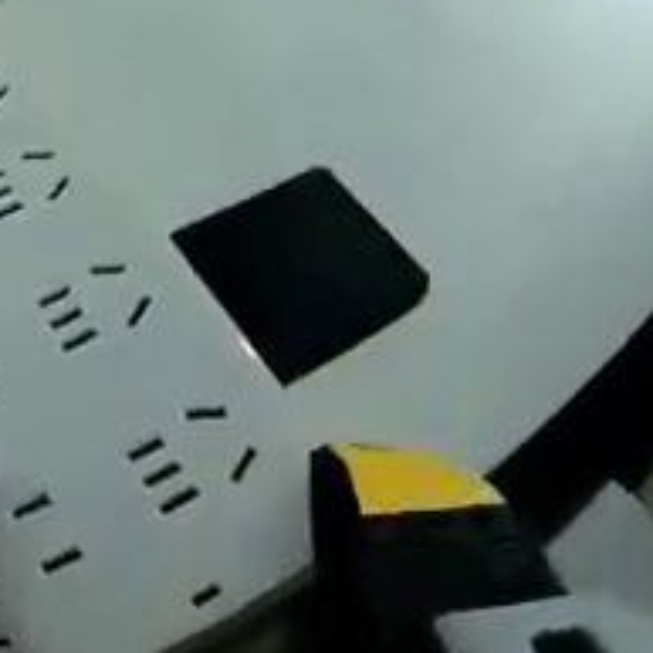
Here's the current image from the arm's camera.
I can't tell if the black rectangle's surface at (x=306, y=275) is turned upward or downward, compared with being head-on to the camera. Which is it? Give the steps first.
Normal (right, down, forward): [0.21, -0.51, -0.83]
Result: upward
